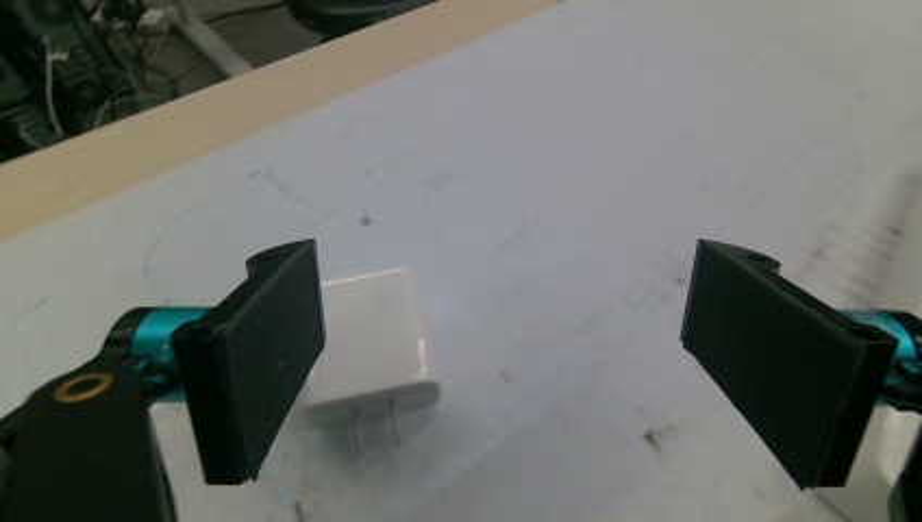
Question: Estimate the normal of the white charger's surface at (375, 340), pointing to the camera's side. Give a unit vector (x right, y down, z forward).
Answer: [0.01, -0.63, -0.77]

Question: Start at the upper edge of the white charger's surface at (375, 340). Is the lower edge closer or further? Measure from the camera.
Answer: Closer

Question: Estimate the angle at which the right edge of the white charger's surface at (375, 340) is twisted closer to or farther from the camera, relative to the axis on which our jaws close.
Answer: 1 degree farther

